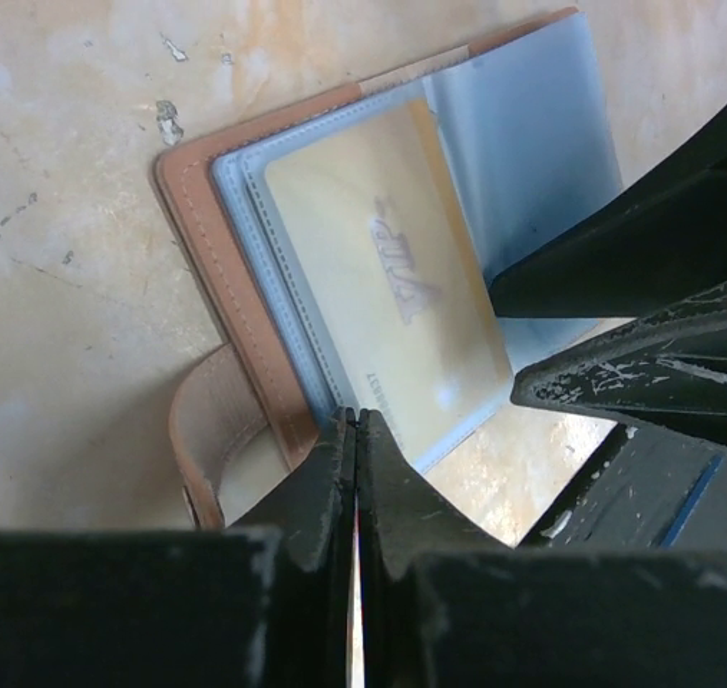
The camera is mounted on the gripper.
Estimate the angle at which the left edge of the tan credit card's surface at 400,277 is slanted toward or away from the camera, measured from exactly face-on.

toward by 41 deg

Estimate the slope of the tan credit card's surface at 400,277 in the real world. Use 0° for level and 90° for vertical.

2 deg

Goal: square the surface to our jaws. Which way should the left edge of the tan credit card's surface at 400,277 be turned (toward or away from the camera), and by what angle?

turn it away from the camera by 37 deg

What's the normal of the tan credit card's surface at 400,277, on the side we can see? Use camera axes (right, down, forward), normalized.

(0.61, 0.05, -0.79)

